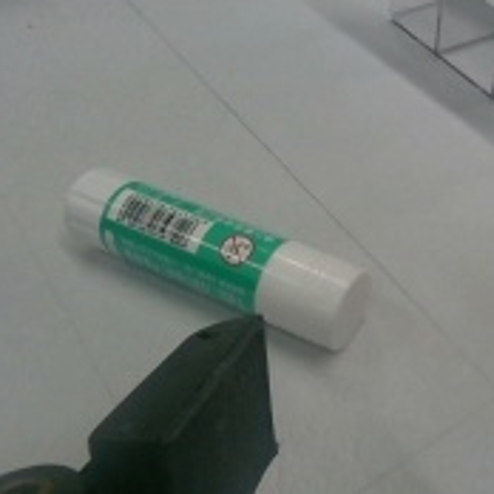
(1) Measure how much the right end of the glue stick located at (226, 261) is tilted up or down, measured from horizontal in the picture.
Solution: Down by 22 degrees
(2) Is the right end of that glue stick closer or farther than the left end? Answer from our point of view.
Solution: Closer
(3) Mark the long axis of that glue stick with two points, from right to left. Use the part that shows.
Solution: (363, 315) and (66, 198)
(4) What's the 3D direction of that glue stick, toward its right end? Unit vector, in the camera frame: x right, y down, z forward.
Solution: x=0.82, y=0.32, z=-0.47
